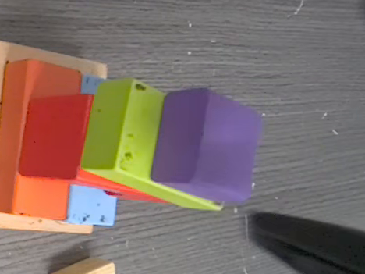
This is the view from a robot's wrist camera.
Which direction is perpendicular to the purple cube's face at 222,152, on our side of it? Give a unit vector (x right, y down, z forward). x=0.83, y=0.01, z=-0.56
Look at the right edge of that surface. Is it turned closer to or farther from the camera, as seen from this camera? farther
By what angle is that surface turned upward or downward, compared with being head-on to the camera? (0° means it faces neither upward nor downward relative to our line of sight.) 3° down
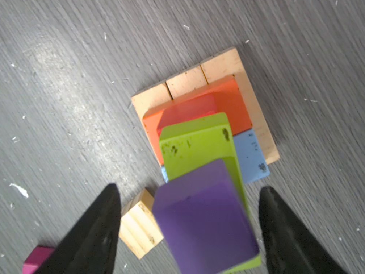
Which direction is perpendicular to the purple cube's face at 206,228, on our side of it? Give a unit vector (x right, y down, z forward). x=-0.07, y=0.38, z=-0.92
